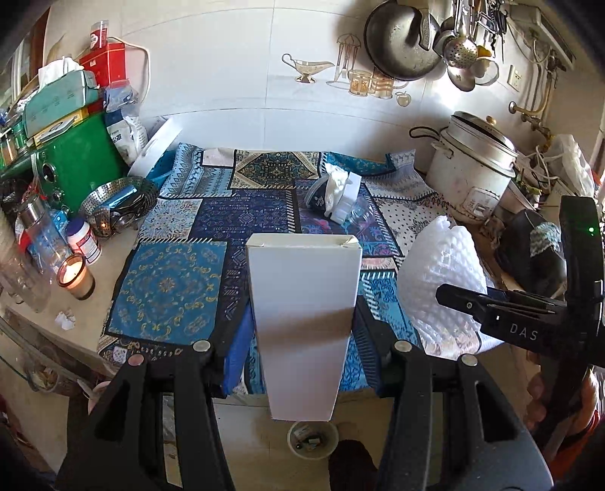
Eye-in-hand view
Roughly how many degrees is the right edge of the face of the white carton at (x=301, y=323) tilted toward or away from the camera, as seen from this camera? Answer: toward by 1°
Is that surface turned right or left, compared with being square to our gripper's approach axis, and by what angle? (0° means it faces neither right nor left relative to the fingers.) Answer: left by 1°
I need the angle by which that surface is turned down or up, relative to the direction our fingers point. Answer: down by 4°
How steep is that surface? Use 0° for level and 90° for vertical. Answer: 64°
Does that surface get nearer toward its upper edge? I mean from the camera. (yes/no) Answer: yes
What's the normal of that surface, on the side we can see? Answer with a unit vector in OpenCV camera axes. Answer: x=-0.01, y=0.33, z=-0.94
